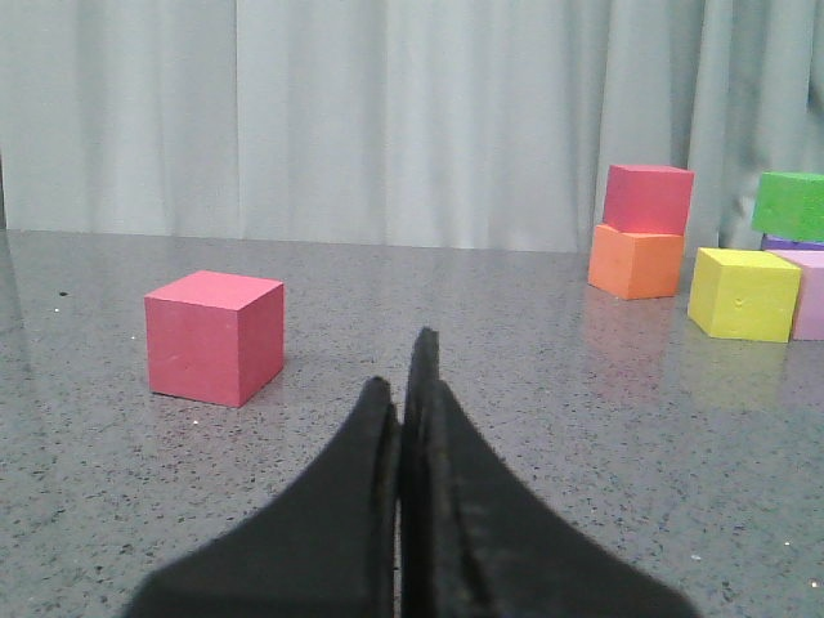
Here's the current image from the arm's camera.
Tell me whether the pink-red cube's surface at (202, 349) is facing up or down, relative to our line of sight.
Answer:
Down.
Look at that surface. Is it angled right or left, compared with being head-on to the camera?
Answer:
Left.
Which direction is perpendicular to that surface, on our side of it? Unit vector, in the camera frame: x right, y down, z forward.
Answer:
(-0.24, 0.30, -0.92)
